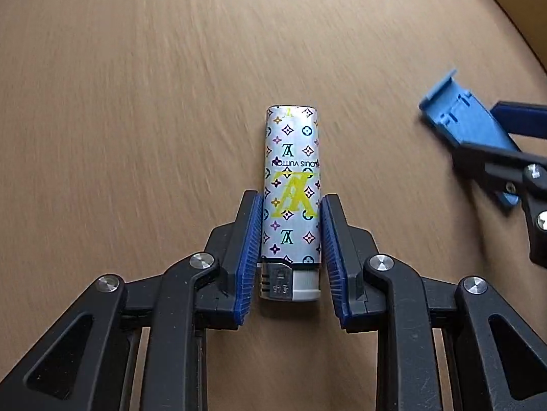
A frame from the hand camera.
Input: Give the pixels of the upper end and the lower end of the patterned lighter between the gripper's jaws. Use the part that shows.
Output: (291, 105) and (290, 300)
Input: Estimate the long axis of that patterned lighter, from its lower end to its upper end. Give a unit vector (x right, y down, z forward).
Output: x=0.03, y=-0.98, z=0.18
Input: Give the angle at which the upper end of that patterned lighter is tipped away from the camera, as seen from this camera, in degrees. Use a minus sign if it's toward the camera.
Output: 12
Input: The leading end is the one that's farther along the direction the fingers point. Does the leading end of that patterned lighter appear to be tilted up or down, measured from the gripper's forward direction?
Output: up
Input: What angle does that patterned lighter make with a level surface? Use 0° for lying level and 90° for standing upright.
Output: 0°
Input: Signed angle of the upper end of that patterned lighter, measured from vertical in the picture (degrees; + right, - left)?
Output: 0
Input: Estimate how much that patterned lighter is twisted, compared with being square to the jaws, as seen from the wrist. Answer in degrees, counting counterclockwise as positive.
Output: -1
